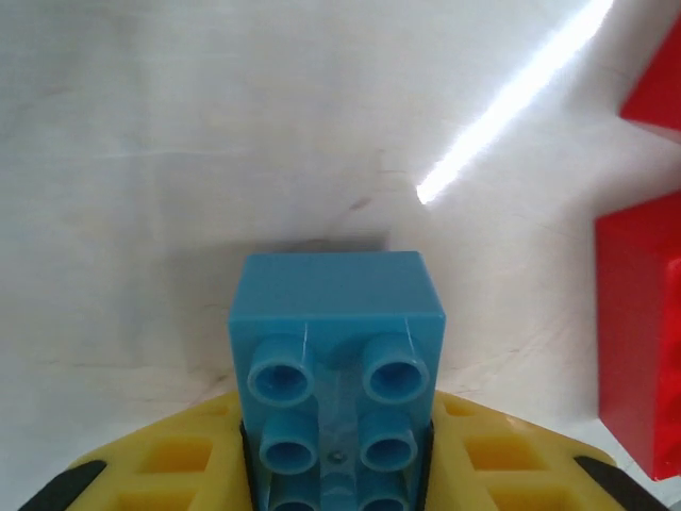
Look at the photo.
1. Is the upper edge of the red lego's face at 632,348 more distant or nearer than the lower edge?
Nearer.
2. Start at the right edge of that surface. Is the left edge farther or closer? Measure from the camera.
Farther.
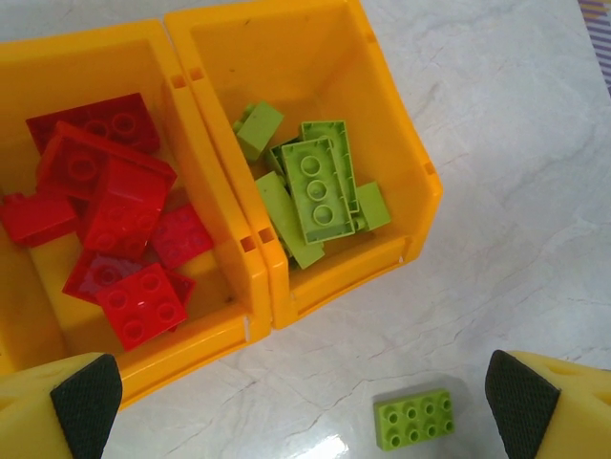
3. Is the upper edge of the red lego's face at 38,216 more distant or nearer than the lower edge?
More distant.
